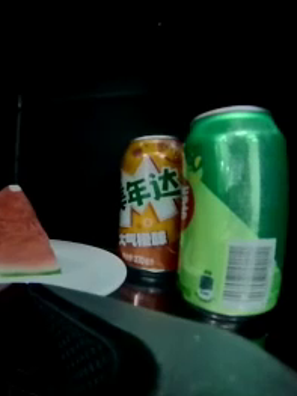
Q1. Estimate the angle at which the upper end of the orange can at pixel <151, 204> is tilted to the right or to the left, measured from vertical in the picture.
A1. 2° right.

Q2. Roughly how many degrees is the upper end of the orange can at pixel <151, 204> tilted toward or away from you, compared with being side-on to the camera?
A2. 3° toward.

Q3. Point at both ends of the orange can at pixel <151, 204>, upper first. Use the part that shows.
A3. <151, 136> and <146, 273>

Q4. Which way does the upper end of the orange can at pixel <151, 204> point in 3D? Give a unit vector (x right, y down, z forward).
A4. (0.03, -1.00, -0.02)

